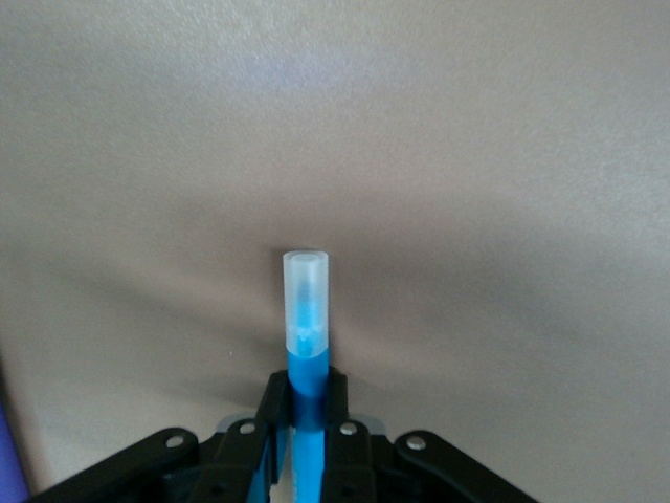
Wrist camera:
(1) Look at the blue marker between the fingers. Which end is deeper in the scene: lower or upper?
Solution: Lower
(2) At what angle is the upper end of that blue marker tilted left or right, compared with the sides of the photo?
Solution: 1 degree left
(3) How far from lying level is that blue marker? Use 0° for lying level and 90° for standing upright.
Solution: 0 degrees
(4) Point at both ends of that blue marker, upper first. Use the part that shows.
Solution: (x=306, y=250) and (x=310, y=502)
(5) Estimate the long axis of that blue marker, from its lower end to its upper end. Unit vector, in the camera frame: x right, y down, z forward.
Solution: (0.00, -0.97, -0.25)
